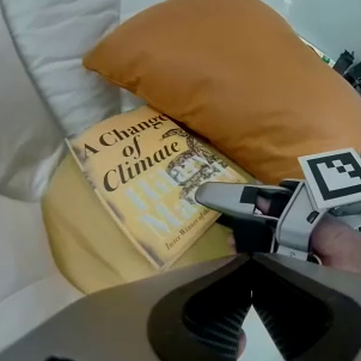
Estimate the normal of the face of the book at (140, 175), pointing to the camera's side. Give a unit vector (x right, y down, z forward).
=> (0.02, -0.46, -0.89)
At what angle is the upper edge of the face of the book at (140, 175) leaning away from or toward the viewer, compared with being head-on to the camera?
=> Away from the viewer by 29°
